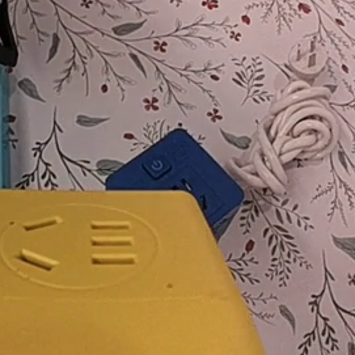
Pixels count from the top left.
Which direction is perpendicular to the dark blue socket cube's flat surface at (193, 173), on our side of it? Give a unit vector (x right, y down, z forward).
(0.12, -0.42, -0.90)
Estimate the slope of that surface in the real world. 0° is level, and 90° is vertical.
4 degrees.
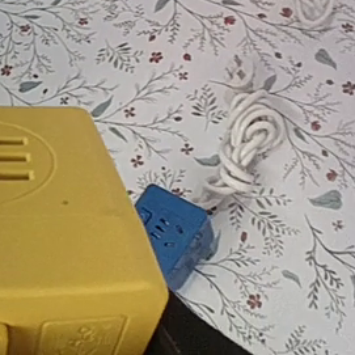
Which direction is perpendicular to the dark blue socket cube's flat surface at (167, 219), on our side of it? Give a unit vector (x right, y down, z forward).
(-0.12, -0.43, -0.89)
